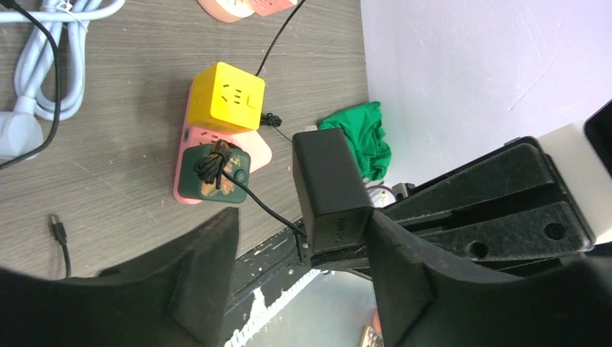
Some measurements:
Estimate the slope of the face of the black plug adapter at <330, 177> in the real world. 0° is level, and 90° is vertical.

63 deg.

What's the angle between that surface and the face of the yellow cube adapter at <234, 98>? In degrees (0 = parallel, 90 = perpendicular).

53 deg.

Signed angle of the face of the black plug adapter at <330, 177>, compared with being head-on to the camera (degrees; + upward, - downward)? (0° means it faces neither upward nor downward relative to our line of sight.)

36

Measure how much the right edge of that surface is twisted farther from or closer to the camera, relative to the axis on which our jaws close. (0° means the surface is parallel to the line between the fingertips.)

0 deg.

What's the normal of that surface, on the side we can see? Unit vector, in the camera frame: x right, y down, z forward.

[0.00, -0.59, -0.80]

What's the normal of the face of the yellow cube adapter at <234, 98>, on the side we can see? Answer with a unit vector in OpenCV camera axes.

[0.67, 0.00, -0.74]

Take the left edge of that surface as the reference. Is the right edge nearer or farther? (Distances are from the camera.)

Farther.

